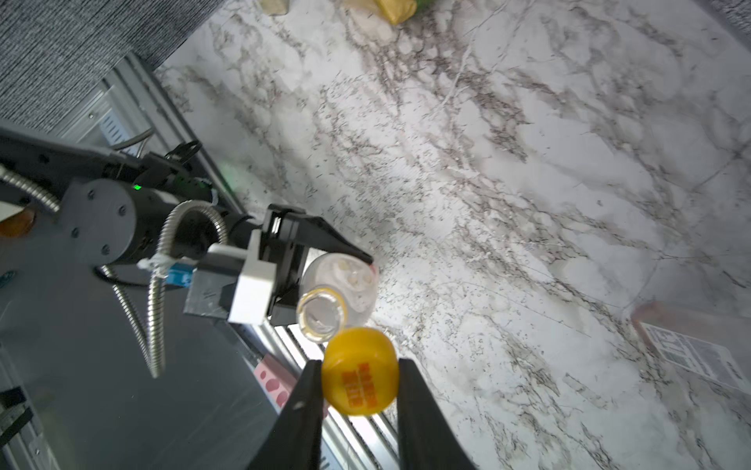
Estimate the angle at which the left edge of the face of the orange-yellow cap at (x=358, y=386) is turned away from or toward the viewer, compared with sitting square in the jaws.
1 deg toward the viewer
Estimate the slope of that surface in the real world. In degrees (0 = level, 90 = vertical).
18 deg
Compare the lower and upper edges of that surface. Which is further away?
The lower edge
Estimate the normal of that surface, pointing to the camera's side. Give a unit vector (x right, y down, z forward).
(0.05, 0.21, -0.98)
